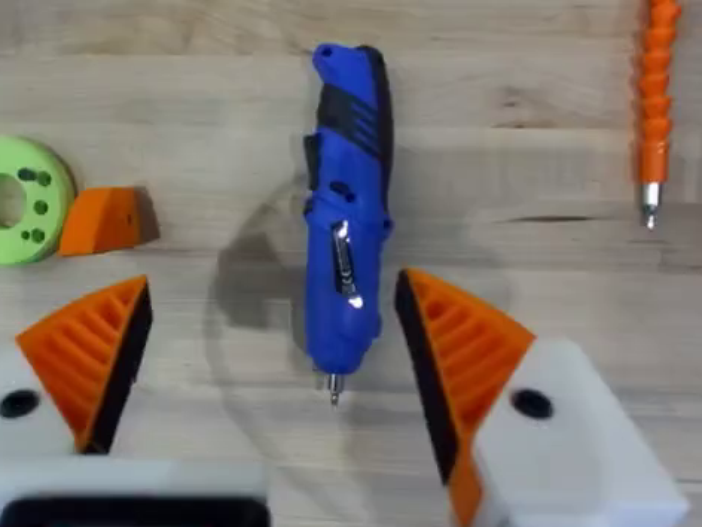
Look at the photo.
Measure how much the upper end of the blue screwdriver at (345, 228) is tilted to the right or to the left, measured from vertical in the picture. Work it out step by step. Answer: Ends: upper (357, 43); lower (334, 405)
Result: 4° right
